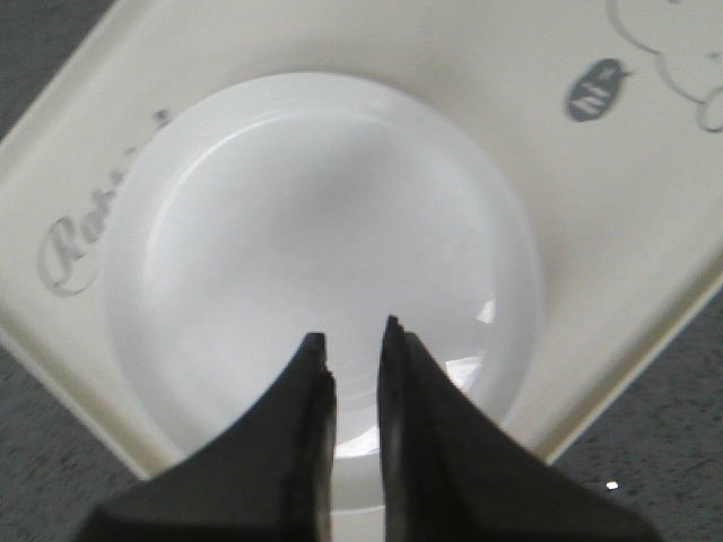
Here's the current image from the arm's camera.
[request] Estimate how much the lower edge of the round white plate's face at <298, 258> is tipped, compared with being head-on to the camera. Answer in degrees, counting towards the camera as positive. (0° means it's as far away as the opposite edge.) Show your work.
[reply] Normal (right, down, forward): [-0.10, 0.03, -0.99]
Result: -1
